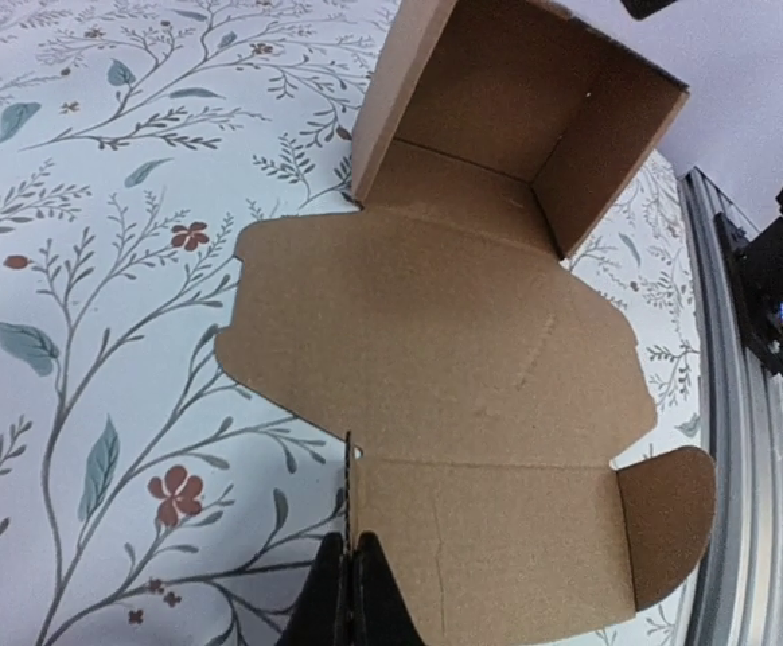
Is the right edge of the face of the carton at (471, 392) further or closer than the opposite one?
further
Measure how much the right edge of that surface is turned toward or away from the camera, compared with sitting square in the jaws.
17° away
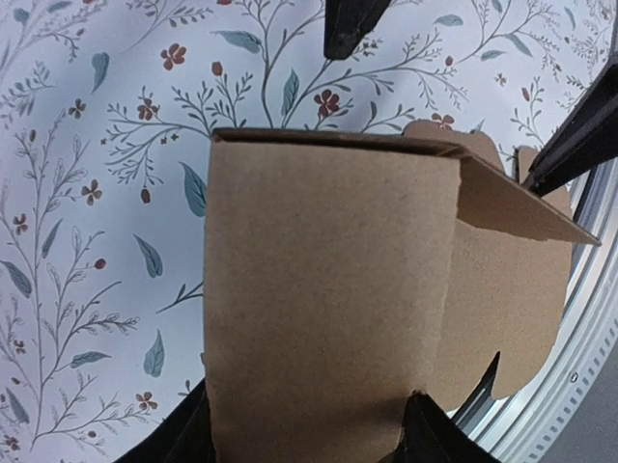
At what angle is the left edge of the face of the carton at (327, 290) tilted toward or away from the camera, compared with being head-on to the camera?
4° toward
